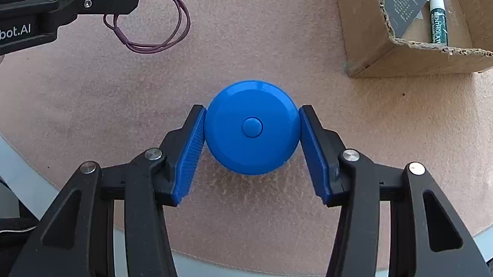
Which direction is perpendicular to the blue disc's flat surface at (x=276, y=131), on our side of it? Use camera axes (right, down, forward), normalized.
[-0.07, 0.08, -0.99]
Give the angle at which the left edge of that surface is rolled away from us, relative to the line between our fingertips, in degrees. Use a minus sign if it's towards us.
3
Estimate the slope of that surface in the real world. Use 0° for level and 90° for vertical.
4°
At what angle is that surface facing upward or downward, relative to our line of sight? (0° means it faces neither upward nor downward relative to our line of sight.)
3° downward
